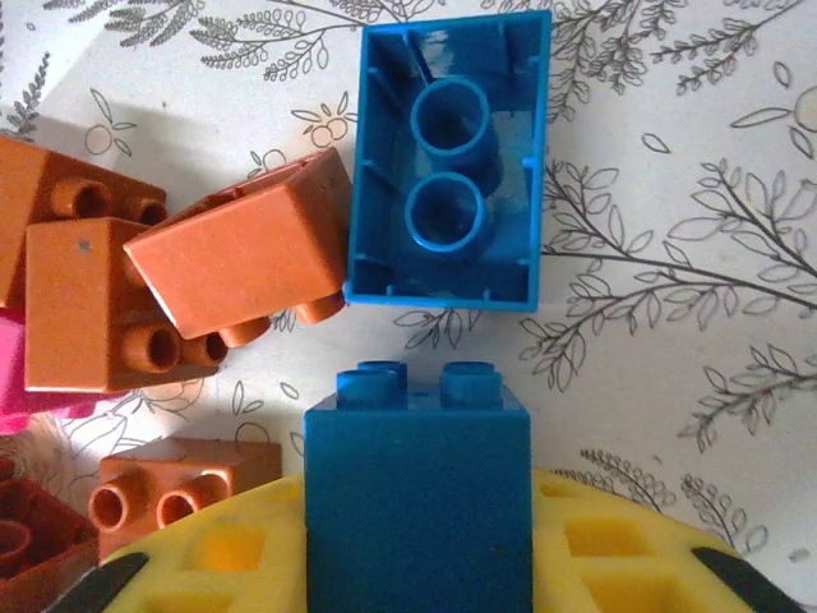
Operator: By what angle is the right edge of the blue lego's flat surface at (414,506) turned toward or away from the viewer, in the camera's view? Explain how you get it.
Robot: Normal (right, down, forward): [-0.11, 0.02, -0.99]
Result: 6° toward the viewer
